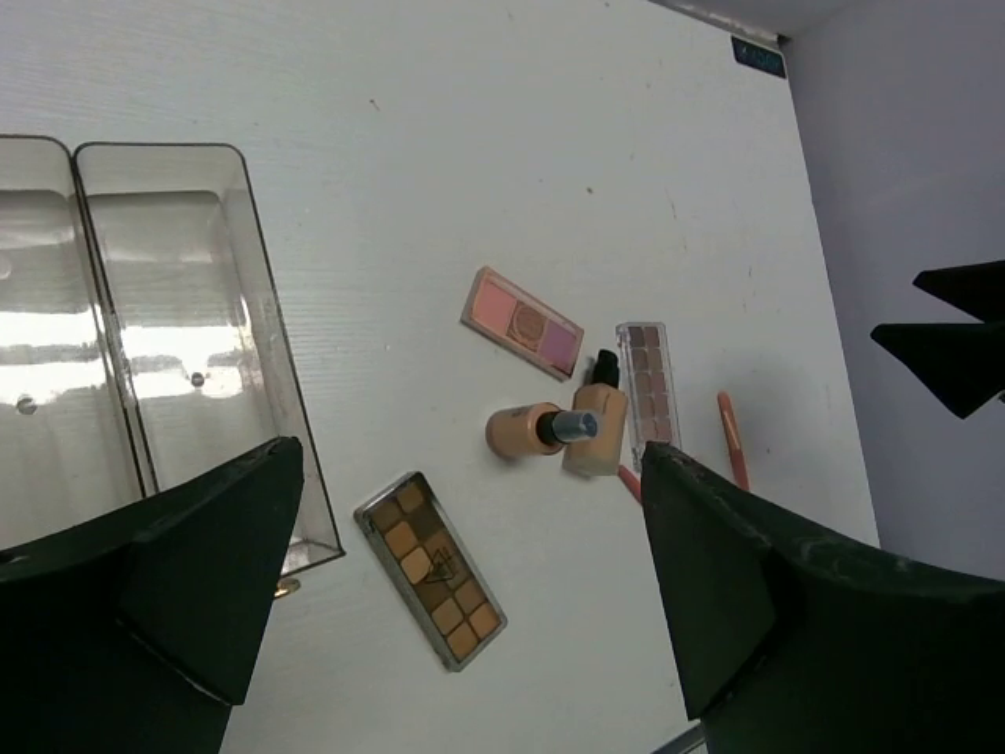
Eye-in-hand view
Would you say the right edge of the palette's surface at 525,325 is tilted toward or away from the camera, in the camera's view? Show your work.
Normal (right, down, forward): x=0.55, y=-0.16, z=-0.82
Result: Away from the camera
